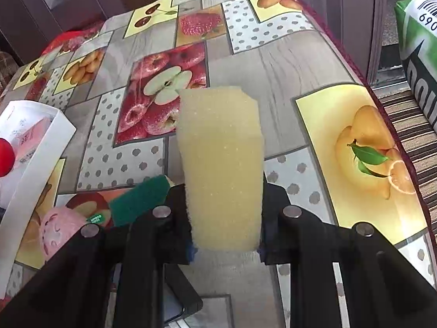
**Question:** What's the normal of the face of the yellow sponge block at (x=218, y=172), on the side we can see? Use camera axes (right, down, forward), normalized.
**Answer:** x=-0.07, y=0.31, z=-0.95

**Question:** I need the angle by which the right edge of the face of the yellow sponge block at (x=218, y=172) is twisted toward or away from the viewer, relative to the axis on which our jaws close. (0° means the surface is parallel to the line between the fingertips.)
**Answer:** Toward the viewer by 3°.

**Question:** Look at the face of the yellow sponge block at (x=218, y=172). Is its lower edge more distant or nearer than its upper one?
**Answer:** More distant.

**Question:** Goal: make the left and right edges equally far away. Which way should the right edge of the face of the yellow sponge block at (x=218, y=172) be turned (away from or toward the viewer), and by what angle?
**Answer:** Turn it away from the viewer by 4°.

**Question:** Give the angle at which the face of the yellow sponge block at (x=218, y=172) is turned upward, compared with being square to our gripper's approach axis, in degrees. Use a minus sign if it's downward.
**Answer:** 11

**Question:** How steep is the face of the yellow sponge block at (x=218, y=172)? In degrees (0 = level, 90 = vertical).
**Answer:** 47°.

